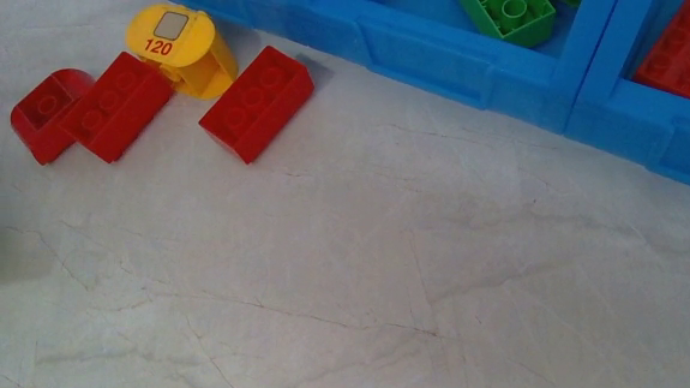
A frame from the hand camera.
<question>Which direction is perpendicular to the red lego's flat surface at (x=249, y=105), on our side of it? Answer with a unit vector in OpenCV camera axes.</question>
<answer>(-0.17, -0.39, -0.90)</answer>
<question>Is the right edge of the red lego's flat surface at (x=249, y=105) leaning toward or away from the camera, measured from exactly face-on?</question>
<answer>Toward the camera.</answer>
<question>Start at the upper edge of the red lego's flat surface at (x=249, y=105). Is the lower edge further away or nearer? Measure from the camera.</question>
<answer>Nearer.</answer>
